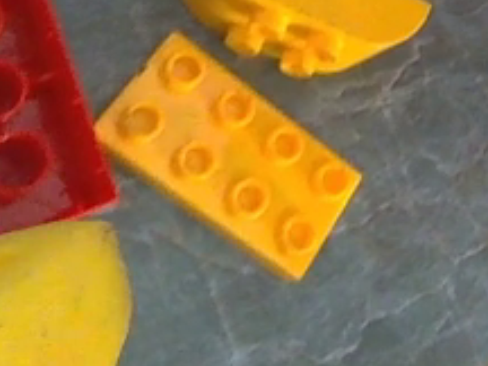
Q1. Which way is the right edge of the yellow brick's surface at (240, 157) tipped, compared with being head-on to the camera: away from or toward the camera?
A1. away

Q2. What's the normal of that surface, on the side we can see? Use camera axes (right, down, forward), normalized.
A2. [0.34, -0.10, -0.94]

